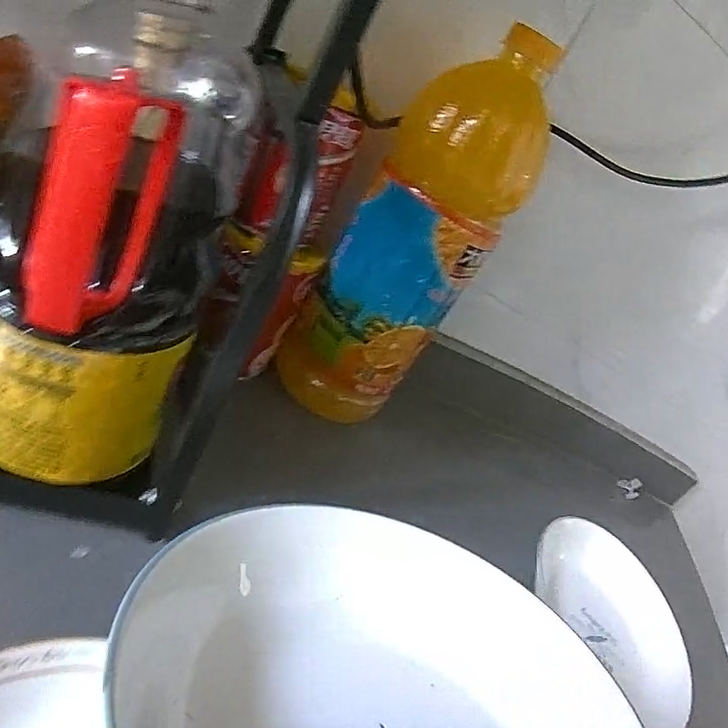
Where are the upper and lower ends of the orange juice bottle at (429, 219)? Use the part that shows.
(533, 30) and (316, 413)

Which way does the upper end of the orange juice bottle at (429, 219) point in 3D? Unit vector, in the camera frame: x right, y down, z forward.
[0.49, -0.78, -0.39]

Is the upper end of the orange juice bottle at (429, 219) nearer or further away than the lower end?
Nearer

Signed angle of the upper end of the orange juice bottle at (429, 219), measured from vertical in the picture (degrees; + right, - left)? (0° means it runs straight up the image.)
30

